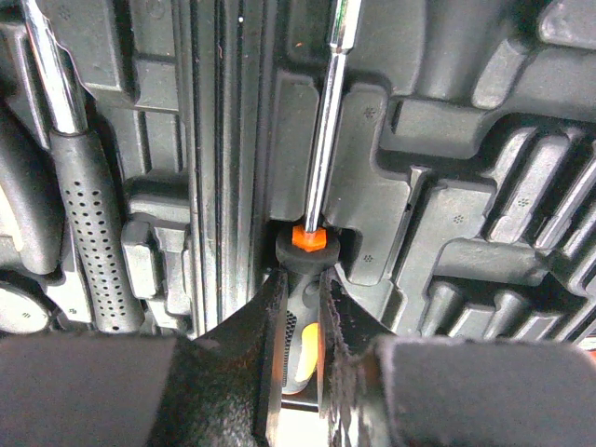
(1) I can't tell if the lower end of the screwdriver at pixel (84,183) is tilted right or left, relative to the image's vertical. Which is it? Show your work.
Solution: Ends: lower (121,335); upper (39,0)
Result: Right.
